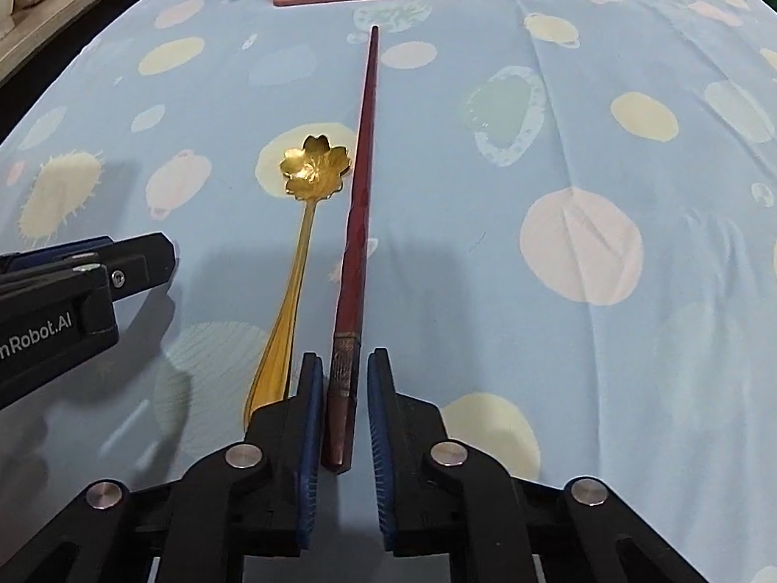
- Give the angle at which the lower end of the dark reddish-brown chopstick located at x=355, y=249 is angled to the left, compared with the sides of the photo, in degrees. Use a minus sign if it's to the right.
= 5
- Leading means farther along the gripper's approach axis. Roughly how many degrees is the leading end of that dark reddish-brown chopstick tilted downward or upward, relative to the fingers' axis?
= Up by 39 deg.
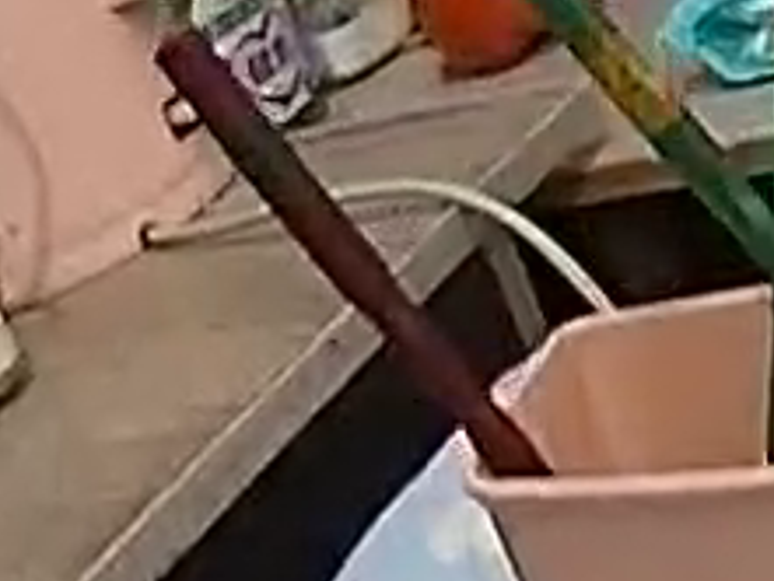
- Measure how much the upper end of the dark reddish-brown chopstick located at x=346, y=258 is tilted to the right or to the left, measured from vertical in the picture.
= Left by 40 deg.
